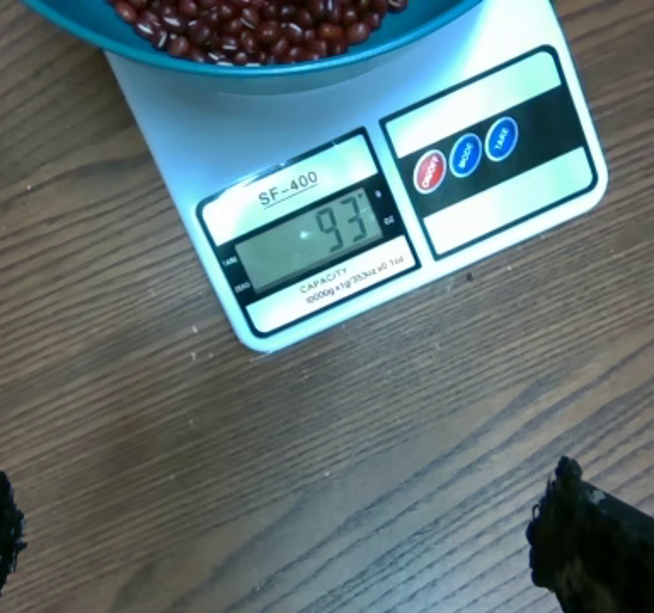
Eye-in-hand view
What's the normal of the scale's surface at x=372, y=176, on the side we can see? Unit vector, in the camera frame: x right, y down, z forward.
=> (0.10, 0.15, -0.98)
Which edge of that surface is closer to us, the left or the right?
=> Left
